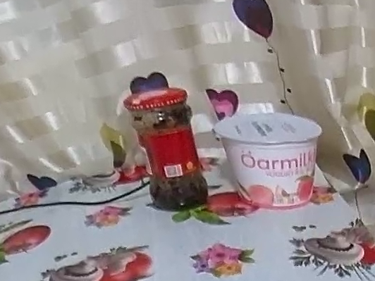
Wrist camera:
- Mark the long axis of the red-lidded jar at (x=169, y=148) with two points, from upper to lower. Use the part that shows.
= (x=155, y=89) and (x=181, y=209)
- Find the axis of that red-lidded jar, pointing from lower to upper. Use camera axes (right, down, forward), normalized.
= x=-0.13, y=-0.94, z=-0.31
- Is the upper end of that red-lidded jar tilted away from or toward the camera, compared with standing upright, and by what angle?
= 1° toward
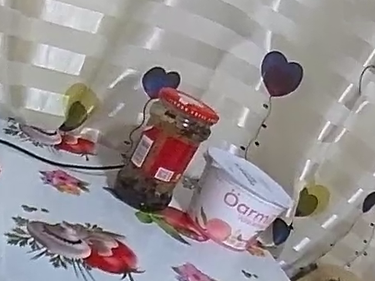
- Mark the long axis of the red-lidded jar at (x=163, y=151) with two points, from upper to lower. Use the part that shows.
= (x=189, y=95) and (x=136, y=207)
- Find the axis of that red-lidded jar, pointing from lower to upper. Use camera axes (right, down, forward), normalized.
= x=0.43, y=-0.87, z=-0.23
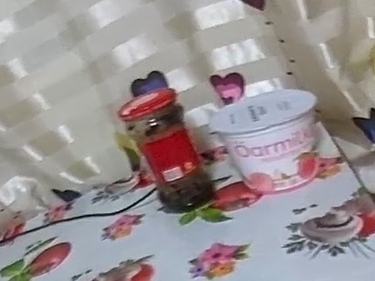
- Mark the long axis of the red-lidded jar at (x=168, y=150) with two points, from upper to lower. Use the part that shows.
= (x=142, y=94) and (x=194, y=207)
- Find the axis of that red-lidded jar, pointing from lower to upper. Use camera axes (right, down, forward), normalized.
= x=-0.36, y=-0.88, z=-0.32
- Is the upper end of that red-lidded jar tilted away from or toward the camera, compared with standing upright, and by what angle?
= 0°
